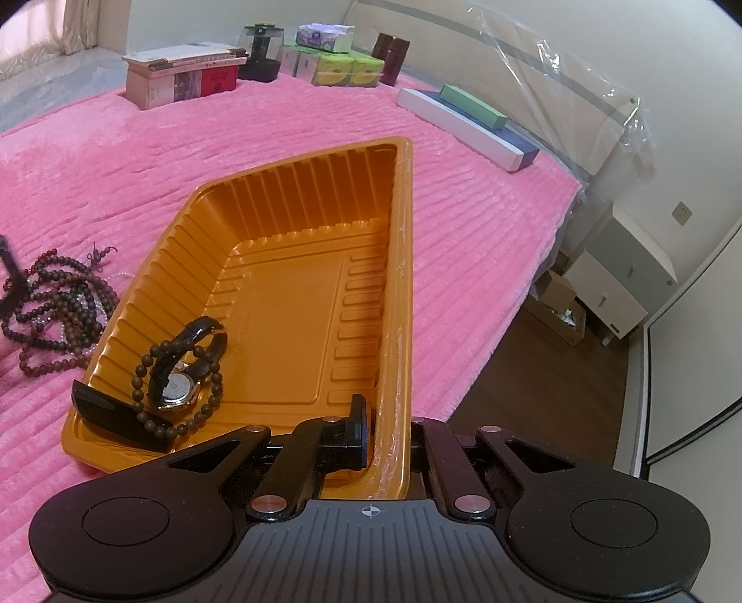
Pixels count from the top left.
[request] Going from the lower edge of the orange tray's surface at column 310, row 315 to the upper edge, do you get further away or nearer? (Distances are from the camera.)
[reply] Further away.
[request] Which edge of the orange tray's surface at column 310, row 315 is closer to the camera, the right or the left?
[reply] The right edge.
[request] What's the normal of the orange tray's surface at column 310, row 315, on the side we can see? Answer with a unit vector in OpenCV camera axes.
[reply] [-0.22, -0.63, -0.74]
